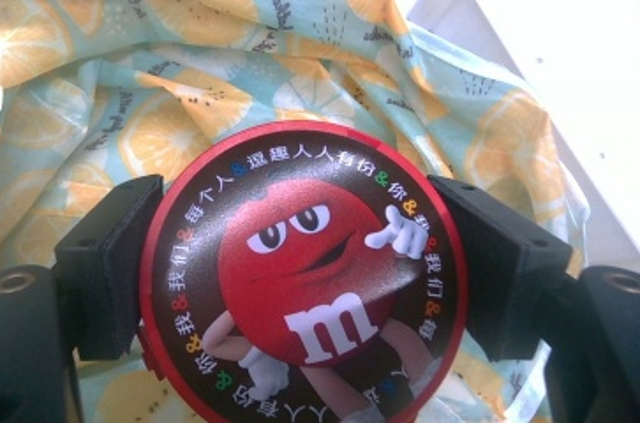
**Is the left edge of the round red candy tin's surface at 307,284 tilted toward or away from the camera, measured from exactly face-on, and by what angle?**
Toward by 8 degrees

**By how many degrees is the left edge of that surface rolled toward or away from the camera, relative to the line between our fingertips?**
Toward by 2 degrees

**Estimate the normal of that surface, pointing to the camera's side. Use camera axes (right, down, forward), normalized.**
(0.17, -0.10, -0.98)

